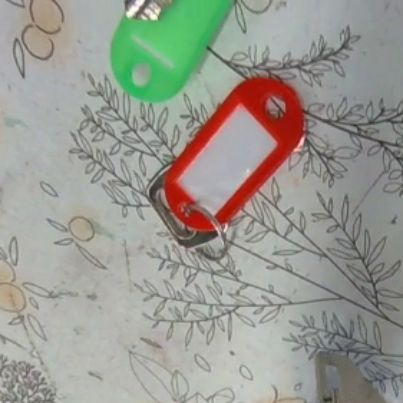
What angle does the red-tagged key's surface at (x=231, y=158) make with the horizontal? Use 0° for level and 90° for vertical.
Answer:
3°
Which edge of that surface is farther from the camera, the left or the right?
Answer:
left
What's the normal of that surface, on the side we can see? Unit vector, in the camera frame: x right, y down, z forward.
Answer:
(-0.37, 0.18, -0.91)
